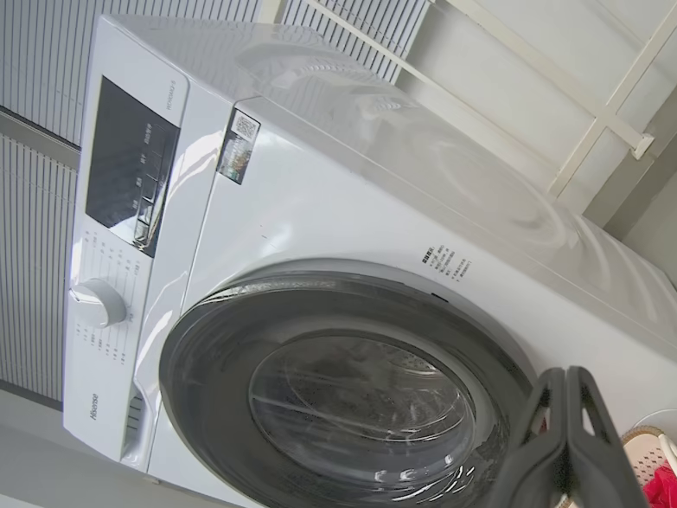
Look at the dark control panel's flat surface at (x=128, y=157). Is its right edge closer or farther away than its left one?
Closer
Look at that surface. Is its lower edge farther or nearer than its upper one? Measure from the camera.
Farther
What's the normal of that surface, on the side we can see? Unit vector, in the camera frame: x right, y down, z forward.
[-0.50, 0.31, -0.81]
